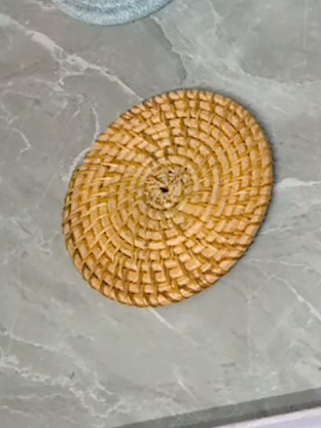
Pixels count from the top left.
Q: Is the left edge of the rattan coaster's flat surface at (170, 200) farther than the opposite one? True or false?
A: True.
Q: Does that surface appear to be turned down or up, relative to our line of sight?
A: Up.
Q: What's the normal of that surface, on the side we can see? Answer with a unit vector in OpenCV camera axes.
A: (-0.53, -0.36, -0.76)
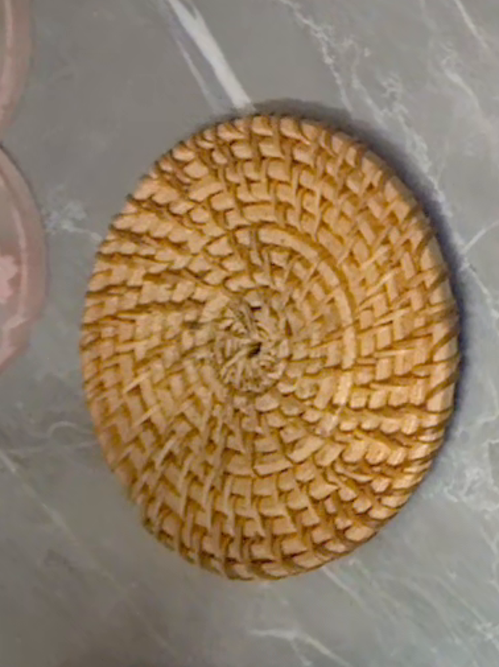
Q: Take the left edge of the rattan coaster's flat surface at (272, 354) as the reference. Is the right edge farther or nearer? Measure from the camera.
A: Nearer.
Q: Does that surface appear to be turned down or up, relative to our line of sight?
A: Down.
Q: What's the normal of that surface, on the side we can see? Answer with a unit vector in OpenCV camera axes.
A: (-0.79, 0.08, -0.60)
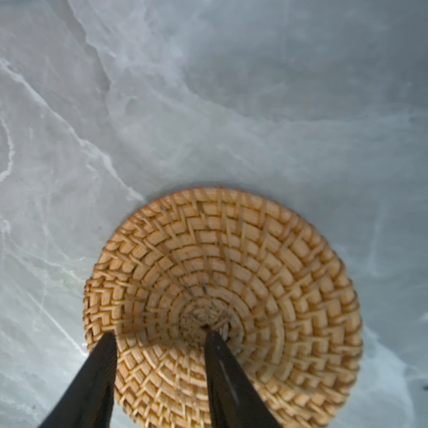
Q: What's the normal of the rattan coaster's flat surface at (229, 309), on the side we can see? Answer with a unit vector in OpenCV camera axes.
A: (-0.01, 0.11, -0.99)
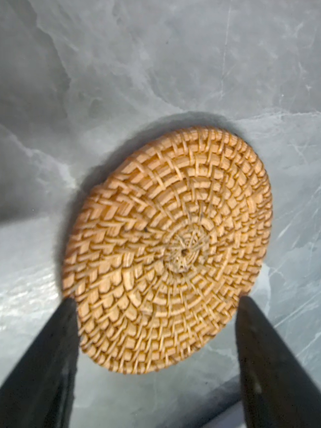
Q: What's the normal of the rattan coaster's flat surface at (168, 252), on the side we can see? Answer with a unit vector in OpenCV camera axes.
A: (0.49, 0.41, -0.77)
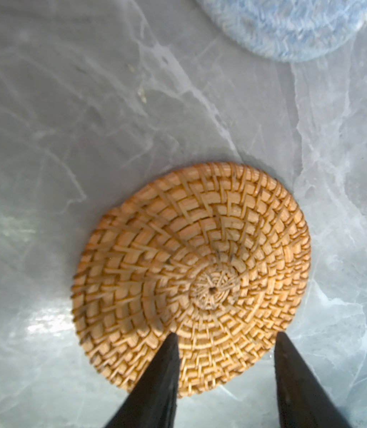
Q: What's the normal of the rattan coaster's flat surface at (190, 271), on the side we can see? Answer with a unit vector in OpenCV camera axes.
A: (0.19, 0.27, -0.94)
